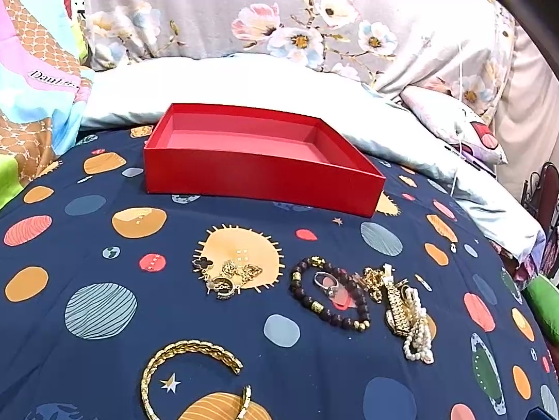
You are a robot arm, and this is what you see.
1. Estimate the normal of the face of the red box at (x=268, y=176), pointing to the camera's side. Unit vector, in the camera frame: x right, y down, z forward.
x=0.14, y=0.52, z=-0.84
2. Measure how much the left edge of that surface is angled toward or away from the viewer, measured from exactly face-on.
Toward the viewer by 8 deg.
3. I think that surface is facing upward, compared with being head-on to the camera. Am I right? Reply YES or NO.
NO
